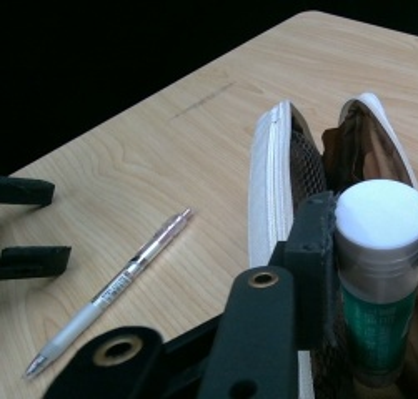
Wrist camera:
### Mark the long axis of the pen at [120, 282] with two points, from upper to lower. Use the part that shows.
[189, 209] and [26, 378]

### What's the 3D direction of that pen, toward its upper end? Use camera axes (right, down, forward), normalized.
(0.63, -0.71, 0.31)

